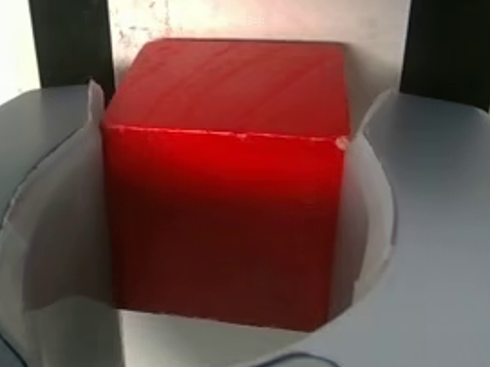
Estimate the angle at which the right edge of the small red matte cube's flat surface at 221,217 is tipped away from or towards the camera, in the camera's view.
9° towards the camera
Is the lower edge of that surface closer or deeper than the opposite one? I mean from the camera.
deeper
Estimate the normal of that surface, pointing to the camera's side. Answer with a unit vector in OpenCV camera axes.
x=-0.11, y=0.44, z=-0.89
